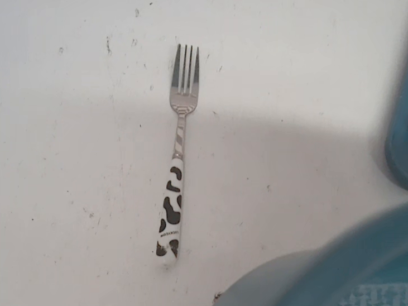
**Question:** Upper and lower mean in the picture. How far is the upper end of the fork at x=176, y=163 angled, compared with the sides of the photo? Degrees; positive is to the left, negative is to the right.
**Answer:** -6

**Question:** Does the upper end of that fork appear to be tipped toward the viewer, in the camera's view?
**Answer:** nope

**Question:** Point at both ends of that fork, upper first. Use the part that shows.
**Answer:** x=189, y=45 and x=166, y=263

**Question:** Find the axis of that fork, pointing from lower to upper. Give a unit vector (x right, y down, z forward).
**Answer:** [0.05, -0.78, 0.62]

